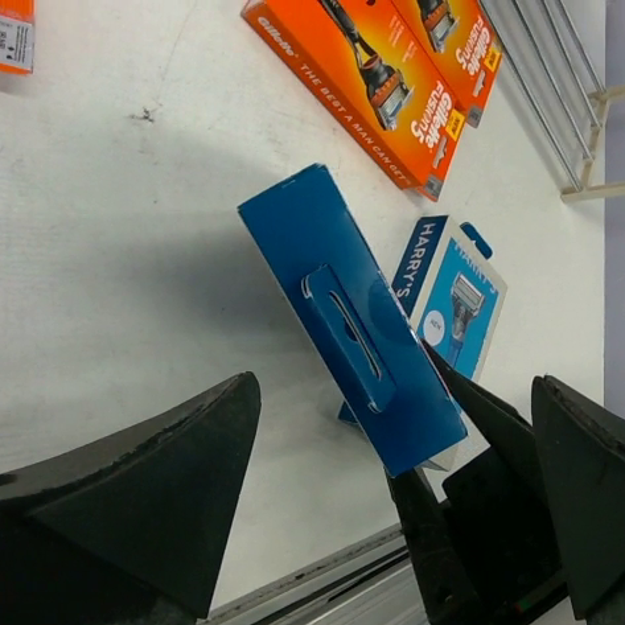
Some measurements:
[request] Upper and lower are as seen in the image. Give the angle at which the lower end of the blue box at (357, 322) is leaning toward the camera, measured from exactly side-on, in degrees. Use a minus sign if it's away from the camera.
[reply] -6
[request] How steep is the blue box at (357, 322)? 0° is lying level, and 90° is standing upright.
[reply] 17°
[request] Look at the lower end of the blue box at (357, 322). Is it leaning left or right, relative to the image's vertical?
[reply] Right
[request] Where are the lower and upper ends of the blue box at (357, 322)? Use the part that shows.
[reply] (435, 455) and (276, 185)
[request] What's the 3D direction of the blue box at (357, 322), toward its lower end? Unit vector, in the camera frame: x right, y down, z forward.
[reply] [0.51, 0.86, 0.04]
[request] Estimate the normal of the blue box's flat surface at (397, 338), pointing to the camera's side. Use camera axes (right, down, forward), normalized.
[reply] [-0.13, 0.13, -0.98]
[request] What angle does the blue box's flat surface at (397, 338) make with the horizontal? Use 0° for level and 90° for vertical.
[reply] 47°
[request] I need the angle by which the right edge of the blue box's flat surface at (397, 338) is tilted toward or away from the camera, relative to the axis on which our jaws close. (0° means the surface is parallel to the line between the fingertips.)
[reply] 4° away from the camera
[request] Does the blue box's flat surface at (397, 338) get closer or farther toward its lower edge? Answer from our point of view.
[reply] Farther
